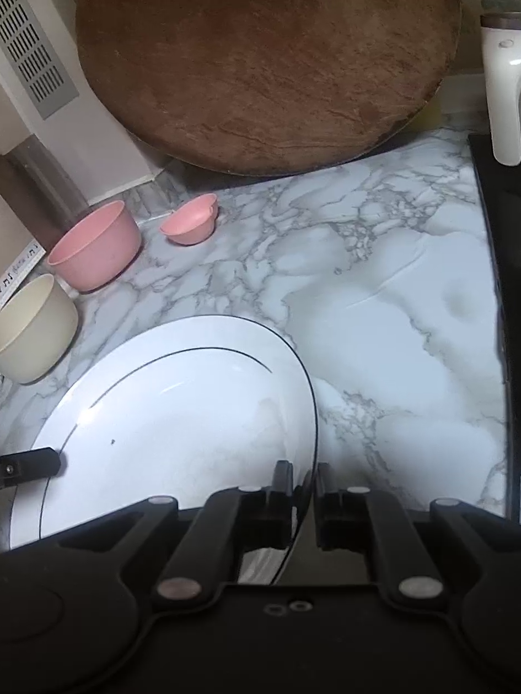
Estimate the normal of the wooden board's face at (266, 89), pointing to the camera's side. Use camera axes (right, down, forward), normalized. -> x=-0.17, y=0.79, z=-0.59
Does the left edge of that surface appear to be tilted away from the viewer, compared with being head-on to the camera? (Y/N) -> Y
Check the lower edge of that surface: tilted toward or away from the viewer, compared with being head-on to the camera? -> Away from the viewer
